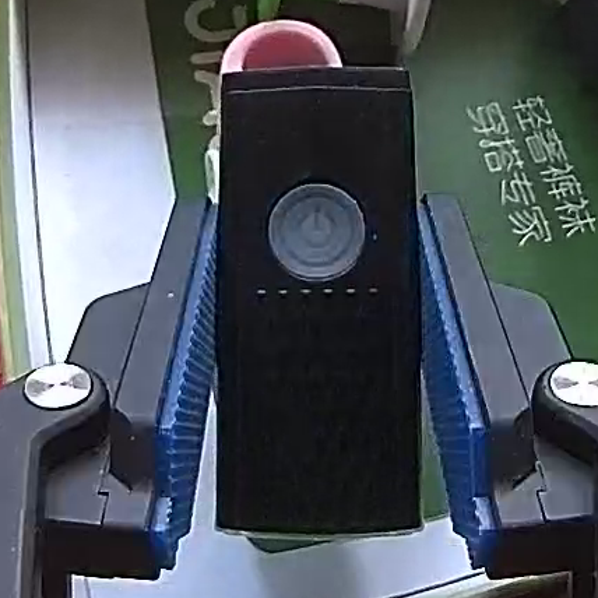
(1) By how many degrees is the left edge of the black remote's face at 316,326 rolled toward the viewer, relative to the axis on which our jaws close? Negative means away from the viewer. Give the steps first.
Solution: Normal (right, down, forward): x=-0.03, y=-0.11, z=-0.99
Line between the fingertips: x=1.00, y=0.00, z=0.00
Result: -2
